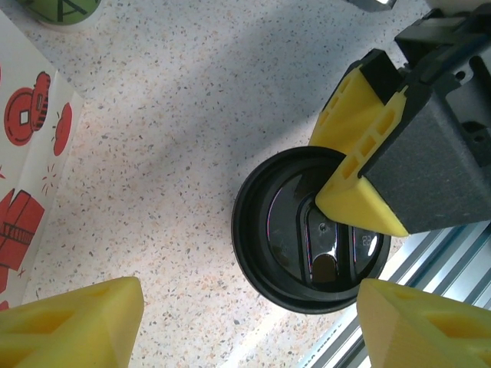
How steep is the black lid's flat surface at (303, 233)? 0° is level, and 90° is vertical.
3 degrees
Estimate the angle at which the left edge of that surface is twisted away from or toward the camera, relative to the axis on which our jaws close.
13 degrees toward
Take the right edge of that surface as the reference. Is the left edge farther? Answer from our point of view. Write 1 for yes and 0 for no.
0
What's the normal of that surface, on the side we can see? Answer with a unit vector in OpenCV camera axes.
(0.21, -0.13, -0.97)
